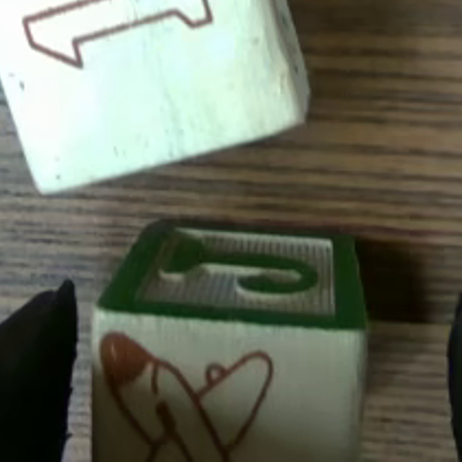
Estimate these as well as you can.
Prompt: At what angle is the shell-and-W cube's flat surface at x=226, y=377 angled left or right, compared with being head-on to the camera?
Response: Left by 6°

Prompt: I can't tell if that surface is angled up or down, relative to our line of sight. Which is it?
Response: Down

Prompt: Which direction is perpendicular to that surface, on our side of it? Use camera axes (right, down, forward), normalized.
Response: x=-0.09, y=0.32, z=-0.95

